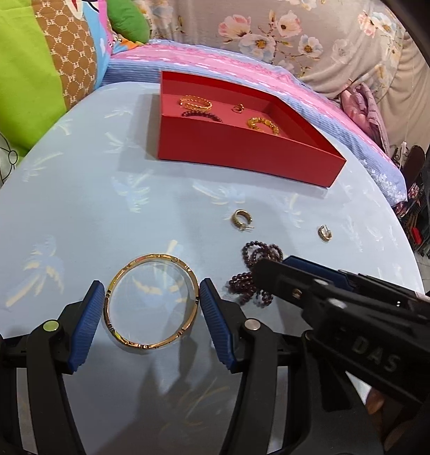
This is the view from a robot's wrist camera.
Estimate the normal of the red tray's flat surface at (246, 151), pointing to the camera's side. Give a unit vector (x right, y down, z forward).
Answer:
x=0.13, y=0.82, z=-0.56
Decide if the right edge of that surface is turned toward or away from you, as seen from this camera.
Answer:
away
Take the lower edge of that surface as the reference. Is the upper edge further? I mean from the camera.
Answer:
no
